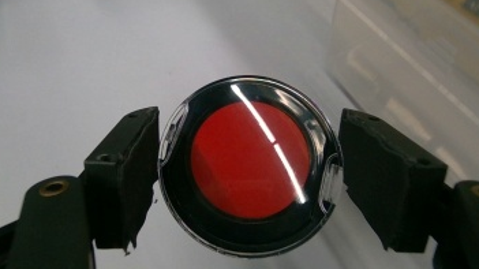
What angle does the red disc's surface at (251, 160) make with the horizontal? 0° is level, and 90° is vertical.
13°

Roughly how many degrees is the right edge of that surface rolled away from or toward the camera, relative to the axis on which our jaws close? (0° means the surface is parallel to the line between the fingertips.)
toward the camera by 5°

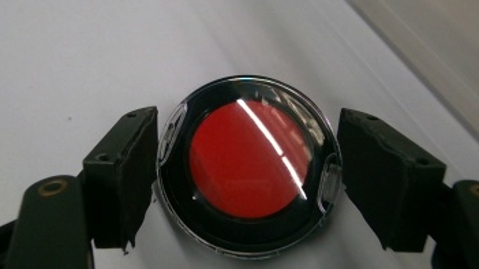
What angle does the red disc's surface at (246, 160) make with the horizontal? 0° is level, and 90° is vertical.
1°

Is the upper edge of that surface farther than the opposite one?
yep

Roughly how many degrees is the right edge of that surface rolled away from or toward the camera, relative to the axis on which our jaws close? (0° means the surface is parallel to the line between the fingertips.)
toward the camera by 4°

